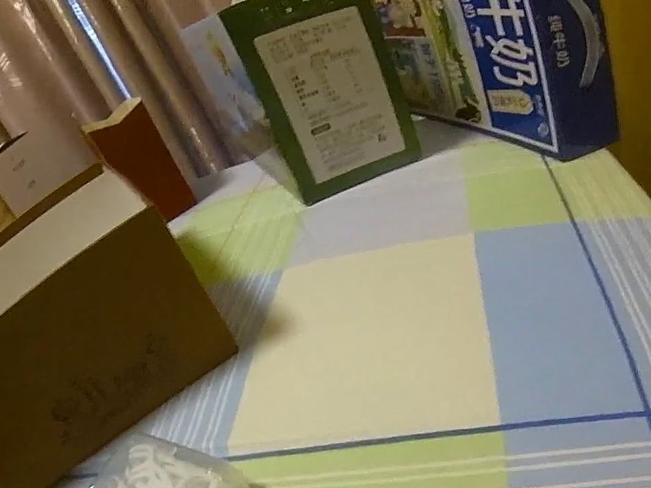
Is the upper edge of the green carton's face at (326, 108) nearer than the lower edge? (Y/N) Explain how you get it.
Normal (right, down, forward): [0.33, 0.38, -0.86]
Result: Y
